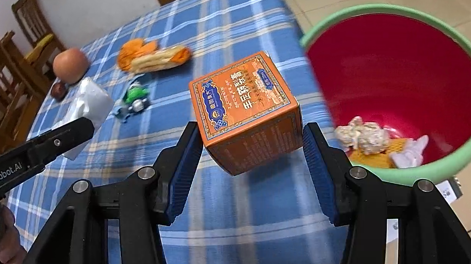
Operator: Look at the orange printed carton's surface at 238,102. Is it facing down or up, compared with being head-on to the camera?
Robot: up
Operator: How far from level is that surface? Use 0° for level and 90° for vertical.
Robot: 6 deg
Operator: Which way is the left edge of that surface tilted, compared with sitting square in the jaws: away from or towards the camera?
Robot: away from the camera
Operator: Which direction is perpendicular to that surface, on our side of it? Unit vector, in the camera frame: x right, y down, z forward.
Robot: (-0.30, -0.41, -0.86)
